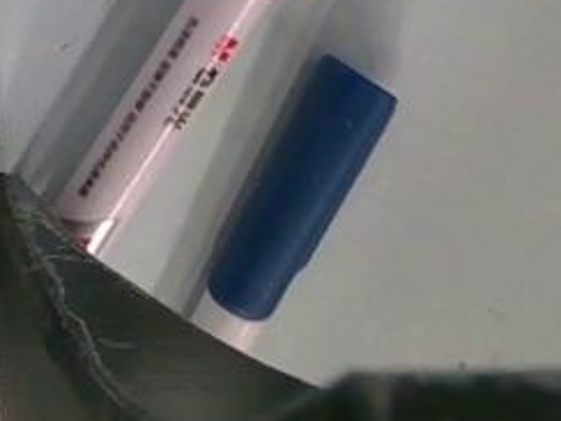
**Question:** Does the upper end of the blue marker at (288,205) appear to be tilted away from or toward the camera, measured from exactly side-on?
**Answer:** Toward.

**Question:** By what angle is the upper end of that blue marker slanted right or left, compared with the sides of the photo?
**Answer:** 31° right.

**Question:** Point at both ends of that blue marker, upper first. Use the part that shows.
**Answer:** (366,73) and (211,334)

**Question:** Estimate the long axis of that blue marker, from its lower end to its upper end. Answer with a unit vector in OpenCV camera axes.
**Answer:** (0.48, -0.82, -0.31)

